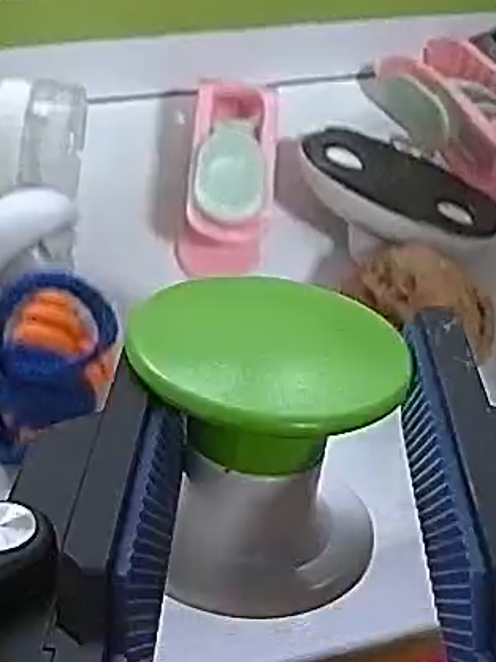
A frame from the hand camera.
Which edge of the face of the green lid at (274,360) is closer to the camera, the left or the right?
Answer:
The left edge.
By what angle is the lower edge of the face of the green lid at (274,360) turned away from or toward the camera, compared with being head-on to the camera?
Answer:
Toward the camera by 43°.
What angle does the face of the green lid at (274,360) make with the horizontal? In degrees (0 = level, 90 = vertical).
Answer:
14°.
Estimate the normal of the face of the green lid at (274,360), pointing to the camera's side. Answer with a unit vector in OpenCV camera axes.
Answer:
(0.14, -0.70, -0.70)
